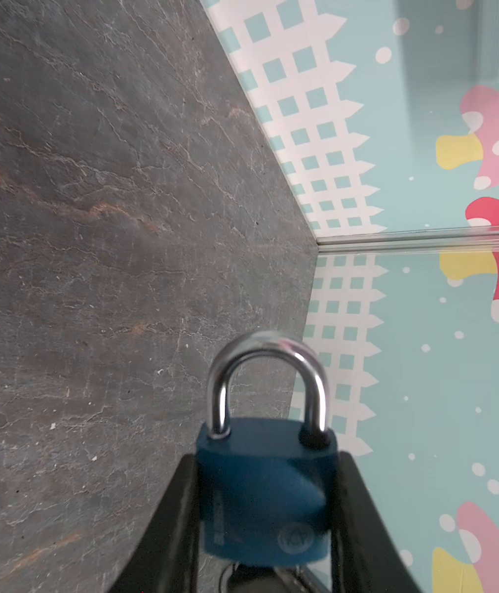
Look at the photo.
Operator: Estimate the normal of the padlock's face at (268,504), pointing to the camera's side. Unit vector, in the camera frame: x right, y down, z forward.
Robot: (-0.10, 0.22, -0.97)
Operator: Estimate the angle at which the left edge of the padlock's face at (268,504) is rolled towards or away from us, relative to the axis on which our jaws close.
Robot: 5 degrees away from us
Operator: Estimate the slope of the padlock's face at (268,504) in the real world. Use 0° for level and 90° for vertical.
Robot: 65 degrees
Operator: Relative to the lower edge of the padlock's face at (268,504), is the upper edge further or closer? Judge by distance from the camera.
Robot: Closer
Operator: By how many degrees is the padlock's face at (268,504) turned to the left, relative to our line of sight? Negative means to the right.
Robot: 4
